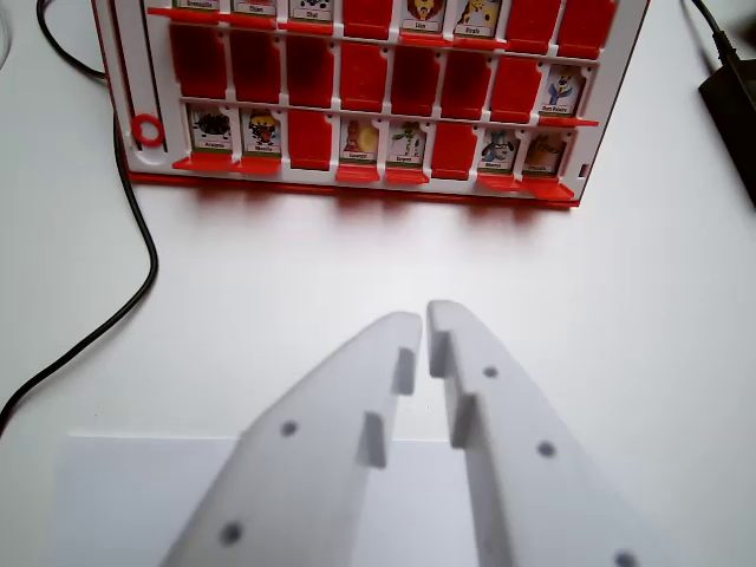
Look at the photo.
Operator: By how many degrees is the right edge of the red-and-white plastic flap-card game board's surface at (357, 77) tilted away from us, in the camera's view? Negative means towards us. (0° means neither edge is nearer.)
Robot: 0
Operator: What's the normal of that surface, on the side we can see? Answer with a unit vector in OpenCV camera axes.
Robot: [0.04, 0.54, -0.84]
